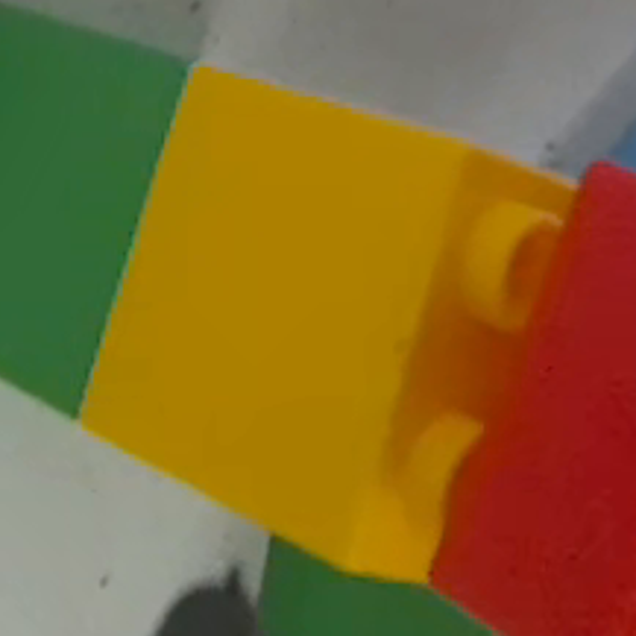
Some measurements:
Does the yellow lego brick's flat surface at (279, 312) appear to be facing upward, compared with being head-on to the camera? yes
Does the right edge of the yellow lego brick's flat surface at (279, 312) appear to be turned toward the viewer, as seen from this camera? yes
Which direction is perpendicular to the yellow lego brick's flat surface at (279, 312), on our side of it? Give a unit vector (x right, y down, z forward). (-0.70, -0.16, -0.70)
